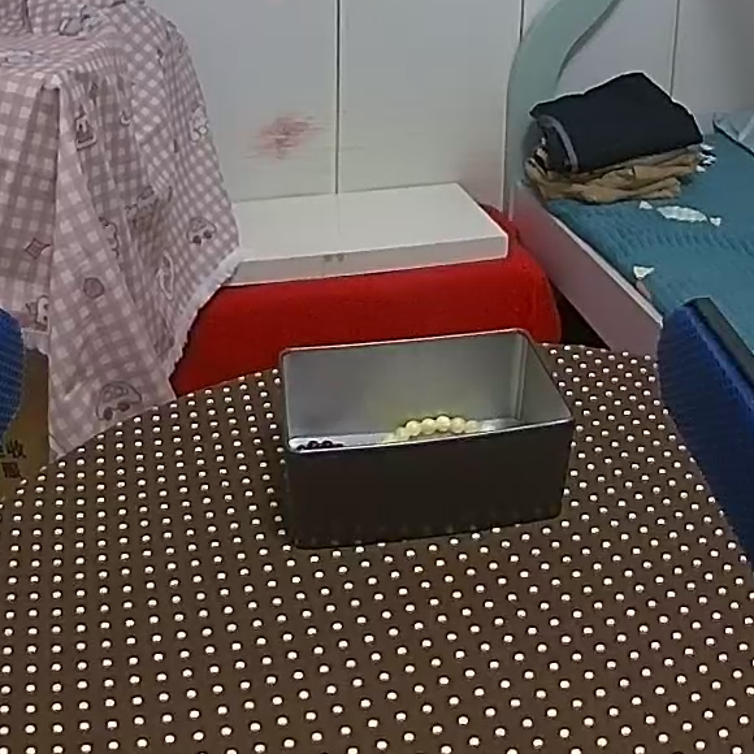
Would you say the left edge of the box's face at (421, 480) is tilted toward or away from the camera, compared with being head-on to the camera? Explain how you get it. Normal (right, down, forward): x=0.14, y=0.55, z=-0.82
Result: Toward
